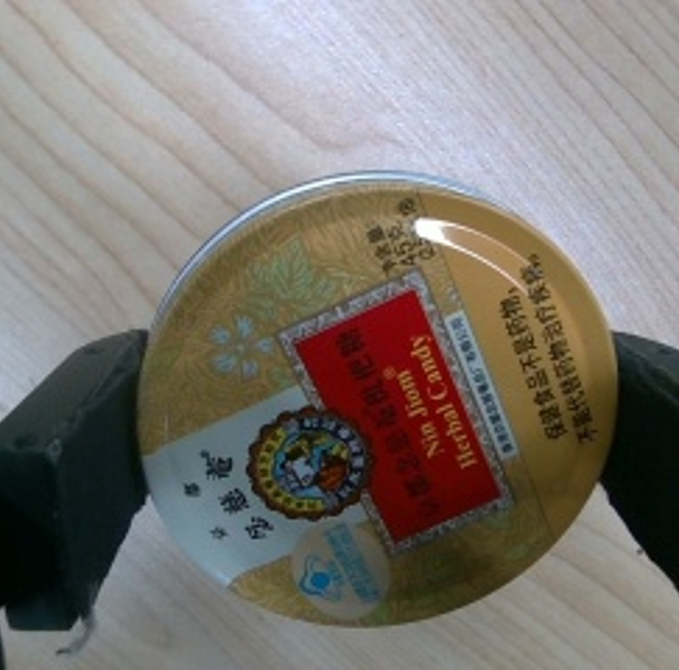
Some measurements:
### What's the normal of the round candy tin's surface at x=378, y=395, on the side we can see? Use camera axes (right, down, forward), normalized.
x=0.10, y=0.27, z=-0.96

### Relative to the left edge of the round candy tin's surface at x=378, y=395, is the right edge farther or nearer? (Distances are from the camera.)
farther

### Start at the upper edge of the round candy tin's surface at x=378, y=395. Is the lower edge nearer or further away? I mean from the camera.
further away

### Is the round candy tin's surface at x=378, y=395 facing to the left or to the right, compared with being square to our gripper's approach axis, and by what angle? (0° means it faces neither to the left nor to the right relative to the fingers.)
4° right

